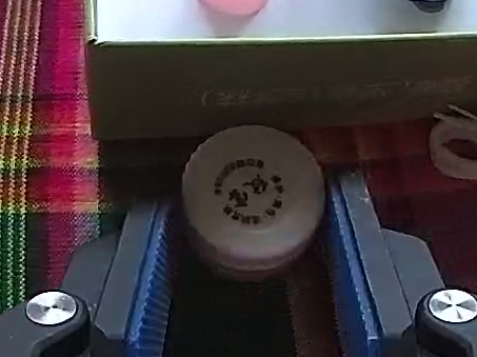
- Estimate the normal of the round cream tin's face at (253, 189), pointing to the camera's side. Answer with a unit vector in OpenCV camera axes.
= x=0.00, y=-0.43, z=-0.90
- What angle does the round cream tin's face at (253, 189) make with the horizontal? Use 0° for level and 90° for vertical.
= 9 deg
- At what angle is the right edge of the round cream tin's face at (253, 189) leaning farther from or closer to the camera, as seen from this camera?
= 1 deg farther from the camera
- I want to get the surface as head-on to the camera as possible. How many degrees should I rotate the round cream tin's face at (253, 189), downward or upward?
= turn it 25 deg downward
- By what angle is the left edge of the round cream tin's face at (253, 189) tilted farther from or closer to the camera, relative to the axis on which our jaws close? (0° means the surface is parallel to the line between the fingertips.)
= 0 deg
